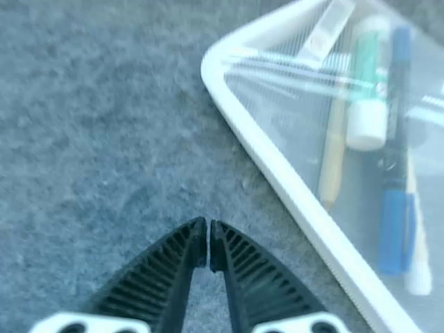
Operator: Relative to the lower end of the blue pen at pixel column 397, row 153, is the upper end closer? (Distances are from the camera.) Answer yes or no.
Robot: no
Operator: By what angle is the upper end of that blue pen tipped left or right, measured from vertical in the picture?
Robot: right by 1 deg
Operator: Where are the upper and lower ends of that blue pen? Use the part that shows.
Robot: column 399, row 28 and column 395, row 274
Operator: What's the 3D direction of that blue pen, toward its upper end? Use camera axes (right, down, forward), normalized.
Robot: x=0.22, y=-0.91, z=0.36
